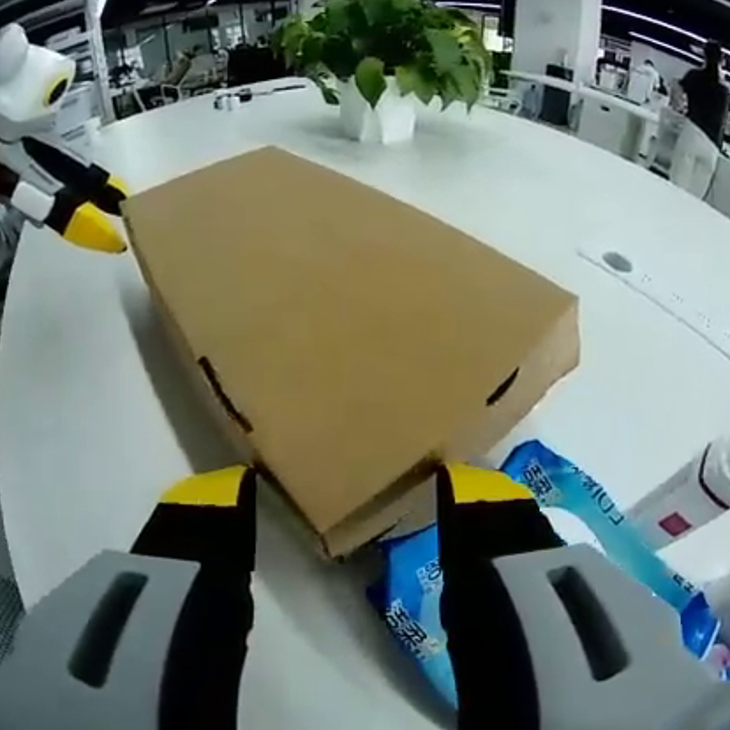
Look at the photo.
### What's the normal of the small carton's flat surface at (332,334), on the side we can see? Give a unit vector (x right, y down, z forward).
[-0.02, -0.62, -0.78]

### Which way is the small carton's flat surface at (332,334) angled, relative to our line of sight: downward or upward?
Upward

